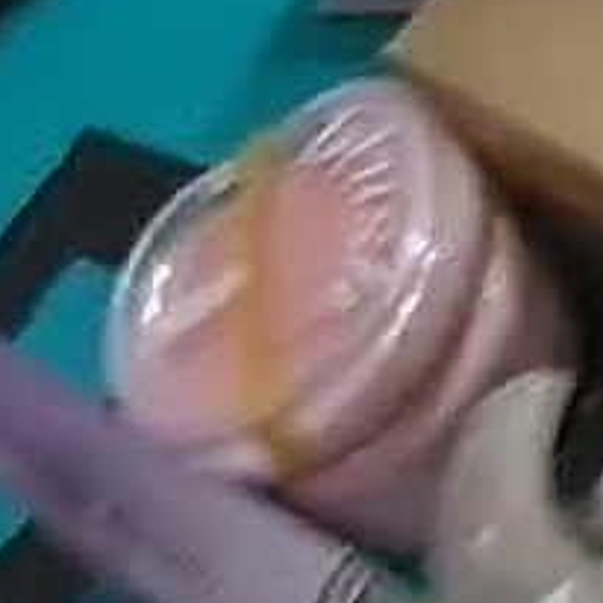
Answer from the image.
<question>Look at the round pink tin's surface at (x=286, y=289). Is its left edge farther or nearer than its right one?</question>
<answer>Farther.</answer>
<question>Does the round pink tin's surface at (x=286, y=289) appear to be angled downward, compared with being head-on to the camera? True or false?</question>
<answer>False.</answer>
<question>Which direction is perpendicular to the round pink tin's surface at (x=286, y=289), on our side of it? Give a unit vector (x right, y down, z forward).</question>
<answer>[-0.56, -0.52, -0.64]</answer>
